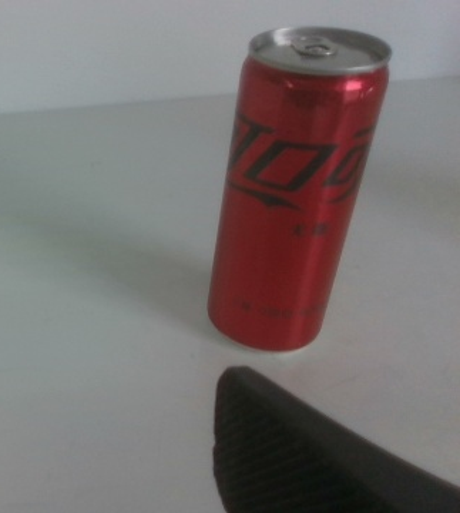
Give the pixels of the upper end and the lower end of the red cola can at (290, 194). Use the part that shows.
(323, 28) and (259, 348)

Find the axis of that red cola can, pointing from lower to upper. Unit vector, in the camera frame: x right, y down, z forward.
x=0.11, y=-0.81, z=-0.58

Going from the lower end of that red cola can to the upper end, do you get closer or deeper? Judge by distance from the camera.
closer

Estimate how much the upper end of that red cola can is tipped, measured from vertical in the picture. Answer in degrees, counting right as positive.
11

